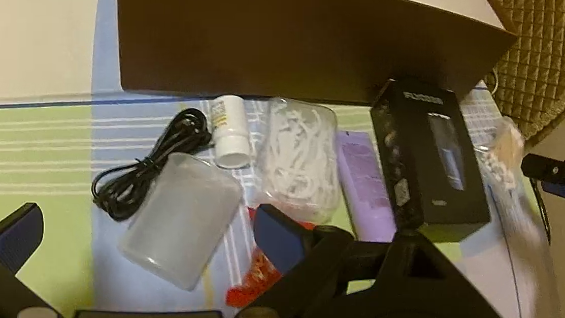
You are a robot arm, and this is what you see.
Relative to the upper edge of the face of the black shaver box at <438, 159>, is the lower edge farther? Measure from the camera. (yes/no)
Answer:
No
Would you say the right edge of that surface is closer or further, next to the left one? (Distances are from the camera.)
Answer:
Further
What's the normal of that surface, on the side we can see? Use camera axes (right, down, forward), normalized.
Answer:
(0.31, -0.46, -0.83)
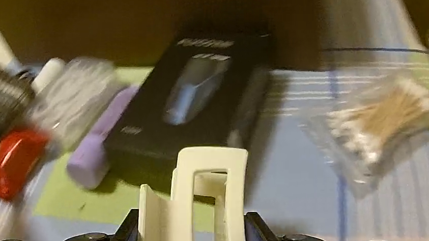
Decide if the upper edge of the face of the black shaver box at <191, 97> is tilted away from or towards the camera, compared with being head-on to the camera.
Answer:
Away from the camera
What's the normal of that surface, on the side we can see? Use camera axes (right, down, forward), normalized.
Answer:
(-0.17, -0.67, -0.72)
